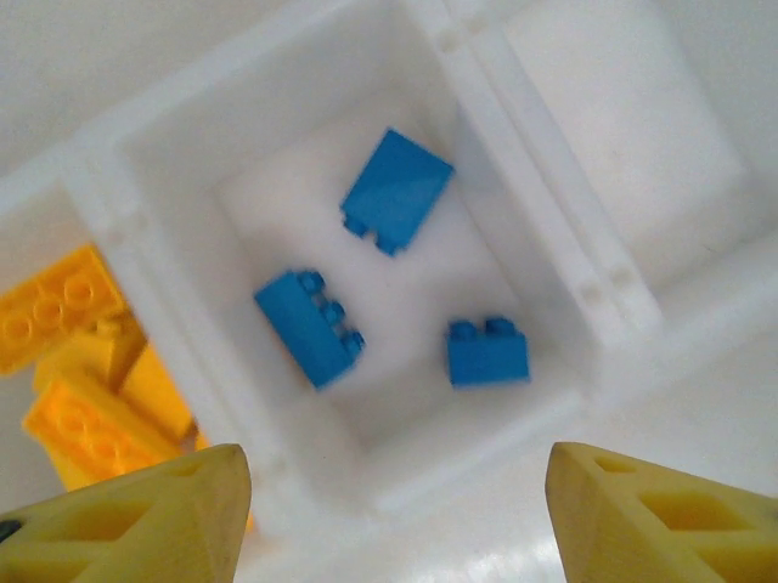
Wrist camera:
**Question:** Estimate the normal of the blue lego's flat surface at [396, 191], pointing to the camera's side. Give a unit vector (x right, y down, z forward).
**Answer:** x=0.04, y=0.06, z=-1.00

